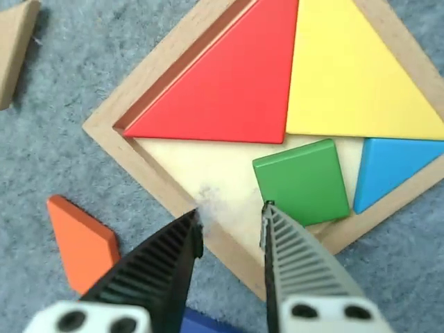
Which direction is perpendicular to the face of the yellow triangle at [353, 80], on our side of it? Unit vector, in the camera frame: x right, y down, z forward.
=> x=-0.05, y=0.28, z=-0.96
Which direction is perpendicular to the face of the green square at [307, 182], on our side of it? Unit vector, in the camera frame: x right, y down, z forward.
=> x=-0.06, y=0.30, z=-0.95
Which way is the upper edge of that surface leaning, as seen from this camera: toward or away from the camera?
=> toward
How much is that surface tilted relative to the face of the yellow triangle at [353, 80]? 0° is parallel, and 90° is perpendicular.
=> 1°
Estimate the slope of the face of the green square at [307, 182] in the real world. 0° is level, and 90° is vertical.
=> 1°
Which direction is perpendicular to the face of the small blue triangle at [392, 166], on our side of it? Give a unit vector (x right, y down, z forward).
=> x=-0.06, y=0.30, z=-0.95
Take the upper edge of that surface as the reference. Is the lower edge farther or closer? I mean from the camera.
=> farther
